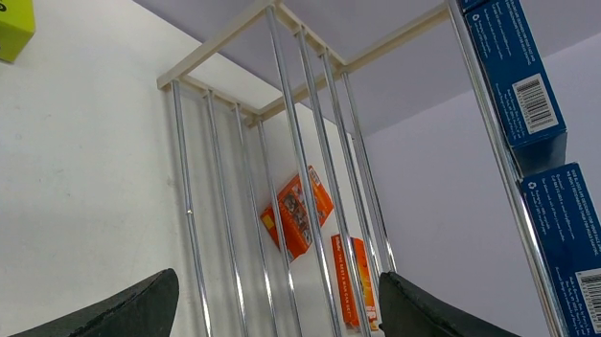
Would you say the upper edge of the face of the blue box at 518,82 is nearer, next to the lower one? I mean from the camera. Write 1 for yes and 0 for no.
0
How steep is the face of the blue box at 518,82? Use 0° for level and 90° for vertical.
88°
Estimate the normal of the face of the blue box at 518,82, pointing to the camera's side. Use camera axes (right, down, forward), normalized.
x=-0.54, y=-0.19, z=-0.82
